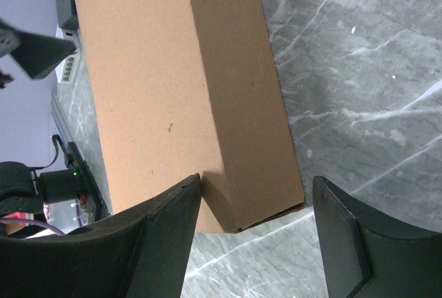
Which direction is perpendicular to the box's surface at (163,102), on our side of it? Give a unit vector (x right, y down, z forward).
[-0.79, 0.11, -0.61]
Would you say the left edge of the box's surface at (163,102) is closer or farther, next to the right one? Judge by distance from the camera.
Farther
